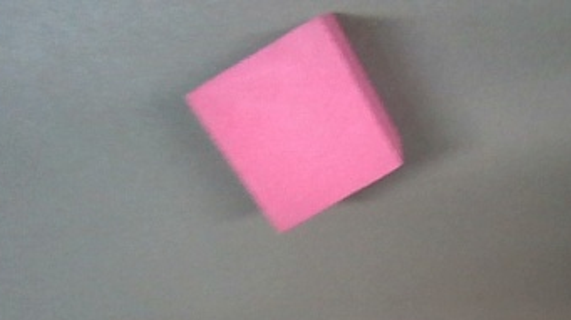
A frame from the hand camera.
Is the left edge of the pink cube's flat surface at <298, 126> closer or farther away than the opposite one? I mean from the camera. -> farther away
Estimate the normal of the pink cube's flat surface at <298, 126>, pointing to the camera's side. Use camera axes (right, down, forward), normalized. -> x=-0.18, y=0.20, z=-0.96
